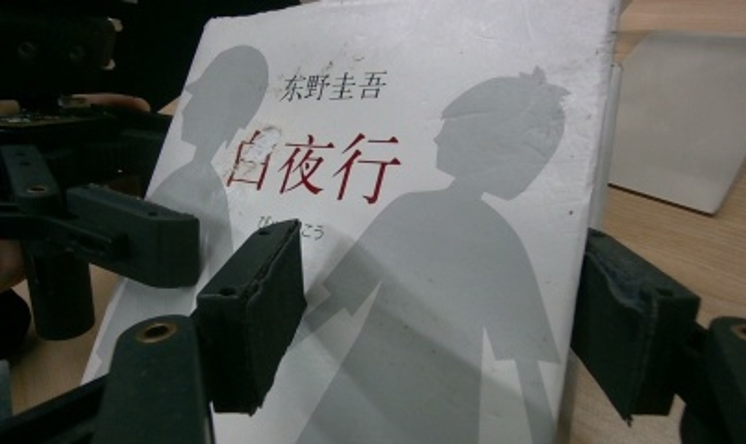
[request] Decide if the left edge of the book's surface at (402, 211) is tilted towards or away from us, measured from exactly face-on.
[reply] Away.
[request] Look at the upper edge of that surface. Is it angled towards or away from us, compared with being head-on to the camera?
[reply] Away.
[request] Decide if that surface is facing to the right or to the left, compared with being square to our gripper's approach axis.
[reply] Left.
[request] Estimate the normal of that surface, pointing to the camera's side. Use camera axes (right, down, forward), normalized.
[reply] (-0.45, -0.24, -0.86)
